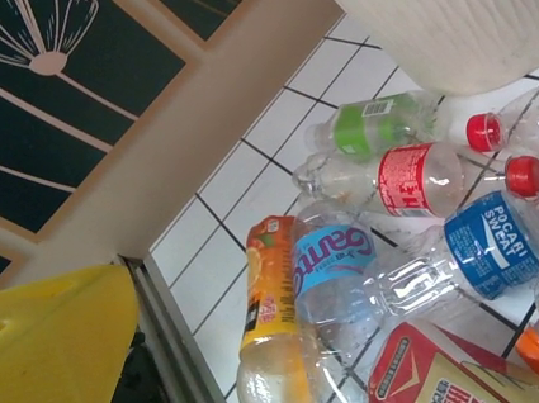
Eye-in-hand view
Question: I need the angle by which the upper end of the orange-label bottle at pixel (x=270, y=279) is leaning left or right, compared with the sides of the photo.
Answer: 0 degrees

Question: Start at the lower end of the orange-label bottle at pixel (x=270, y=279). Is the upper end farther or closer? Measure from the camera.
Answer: farther

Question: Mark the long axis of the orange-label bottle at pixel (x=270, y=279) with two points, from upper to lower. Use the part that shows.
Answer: (x=270, y=217) and (x=270, y=346)

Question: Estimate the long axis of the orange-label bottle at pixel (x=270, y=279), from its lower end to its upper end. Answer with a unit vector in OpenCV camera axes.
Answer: x=-0.01, y=-0.74, z=0.67

